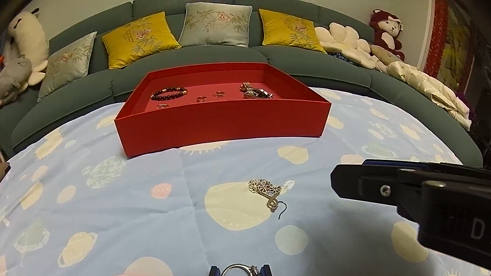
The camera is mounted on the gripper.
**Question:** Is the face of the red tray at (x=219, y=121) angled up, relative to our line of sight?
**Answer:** nope

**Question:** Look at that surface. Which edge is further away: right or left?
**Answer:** the right edge

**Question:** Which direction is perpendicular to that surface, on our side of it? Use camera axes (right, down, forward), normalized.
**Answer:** (0.24, 0.53, -0.81)

